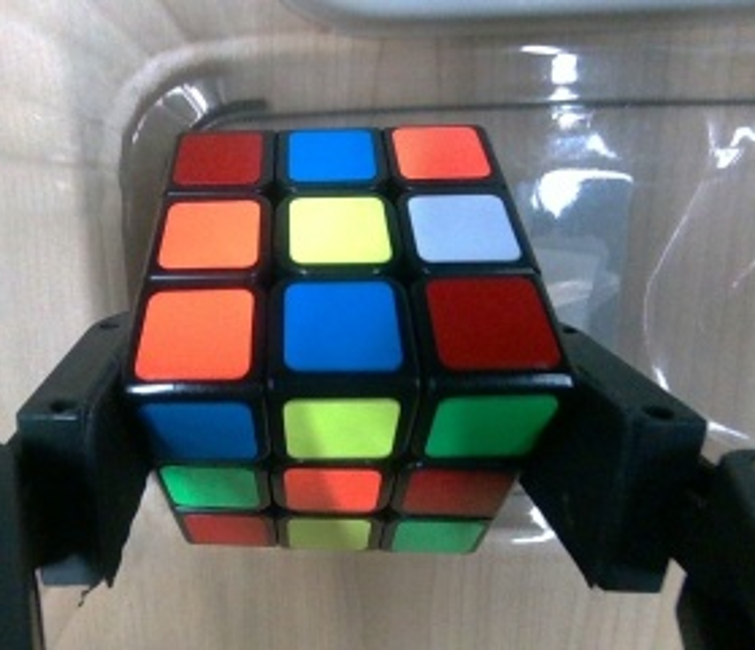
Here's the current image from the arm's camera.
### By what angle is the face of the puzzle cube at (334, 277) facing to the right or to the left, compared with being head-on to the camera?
right by 3 deg

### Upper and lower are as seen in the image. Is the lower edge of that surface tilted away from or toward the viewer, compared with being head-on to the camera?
toward

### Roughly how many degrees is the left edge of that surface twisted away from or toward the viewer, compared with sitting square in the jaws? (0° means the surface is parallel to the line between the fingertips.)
away by 3 deg

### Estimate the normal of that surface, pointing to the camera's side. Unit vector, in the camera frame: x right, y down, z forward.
[0.10, -0.55, -0.83]

